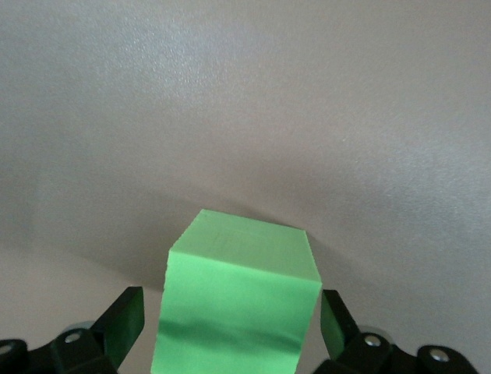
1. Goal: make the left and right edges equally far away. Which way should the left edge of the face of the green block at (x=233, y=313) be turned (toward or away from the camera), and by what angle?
turn it toward the camera by 7°
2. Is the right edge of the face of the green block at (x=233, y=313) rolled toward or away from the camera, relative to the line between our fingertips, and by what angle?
toward by 2°
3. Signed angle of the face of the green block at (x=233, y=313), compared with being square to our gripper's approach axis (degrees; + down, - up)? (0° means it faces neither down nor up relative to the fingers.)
6
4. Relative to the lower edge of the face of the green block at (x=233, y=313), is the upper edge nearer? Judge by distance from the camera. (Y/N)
Y
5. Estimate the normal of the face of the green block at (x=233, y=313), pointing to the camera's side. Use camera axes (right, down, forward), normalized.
(-0.06, 0.18, -0.98)
